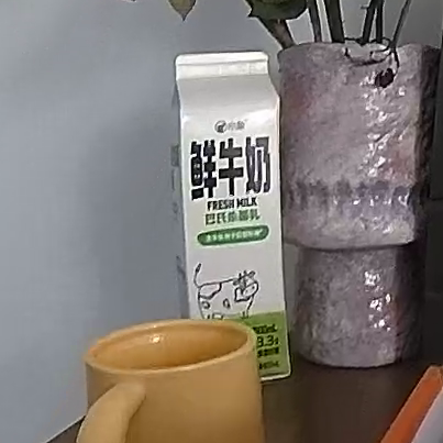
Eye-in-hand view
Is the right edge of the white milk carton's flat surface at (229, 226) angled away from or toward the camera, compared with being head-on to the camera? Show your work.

Normal (right, down, forward): x=0.18, y=0.10, z=-0.98
Result: away

